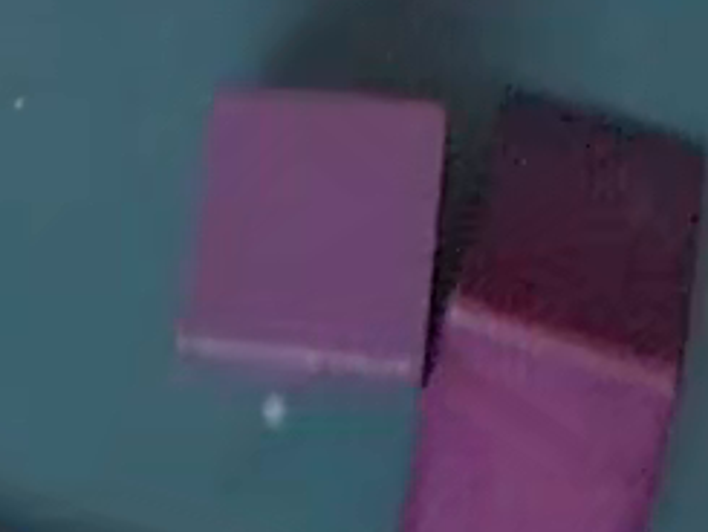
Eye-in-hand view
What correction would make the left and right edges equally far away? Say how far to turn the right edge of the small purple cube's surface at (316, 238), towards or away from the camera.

Turn it 5 degrees away from the camera.

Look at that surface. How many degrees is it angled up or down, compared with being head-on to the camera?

12 degrees up.

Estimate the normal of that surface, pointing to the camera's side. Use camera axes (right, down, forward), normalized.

x=-0.07, y=-0.20, z=-0.98

